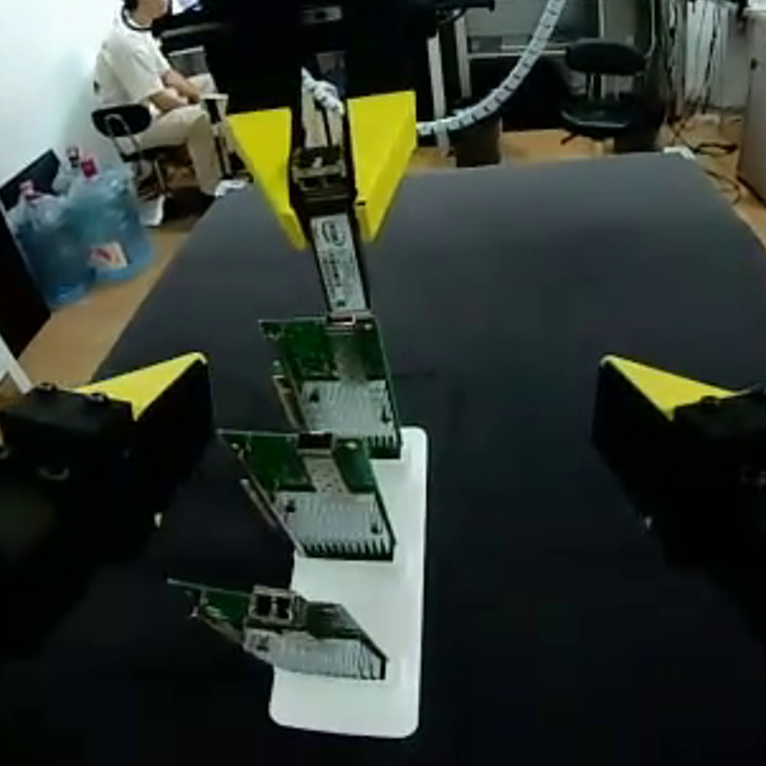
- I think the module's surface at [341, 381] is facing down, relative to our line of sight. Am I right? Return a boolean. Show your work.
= Normal (right, down, forward): [-0.05, 0.71, -0.70]
Result: true
